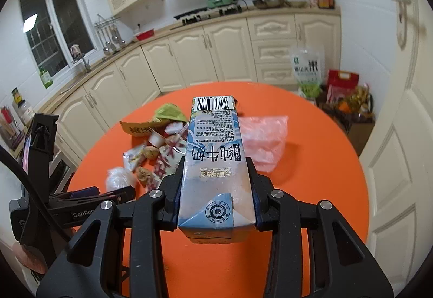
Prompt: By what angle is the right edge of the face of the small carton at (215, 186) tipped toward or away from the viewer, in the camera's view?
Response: toward by 1 deg

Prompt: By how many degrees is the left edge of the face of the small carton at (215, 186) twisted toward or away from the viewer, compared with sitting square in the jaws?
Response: away by 1 deg

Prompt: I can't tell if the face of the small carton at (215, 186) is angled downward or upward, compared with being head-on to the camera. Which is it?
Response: up

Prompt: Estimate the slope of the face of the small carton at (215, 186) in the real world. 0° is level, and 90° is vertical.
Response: 13 deg

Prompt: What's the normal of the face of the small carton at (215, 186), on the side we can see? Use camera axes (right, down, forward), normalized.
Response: x=-0.01, y=-0.66, z=-0.75

